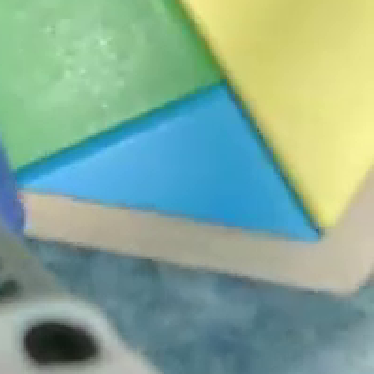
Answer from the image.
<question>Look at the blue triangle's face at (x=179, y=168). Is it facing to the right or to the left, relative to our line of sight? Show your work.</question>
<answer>Normal (right, down, forward): [0.28, 0.66, -0.70]
Result: Right.</answer>
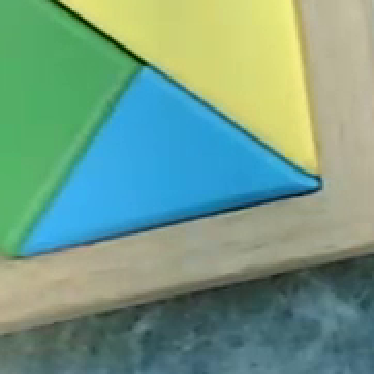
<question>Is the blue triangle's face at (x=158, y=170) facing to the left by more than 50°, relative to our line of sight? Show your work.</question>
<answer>Normal (right, down, forward): [-0.52, -0.08, -0.85]
Result: No.</answer>
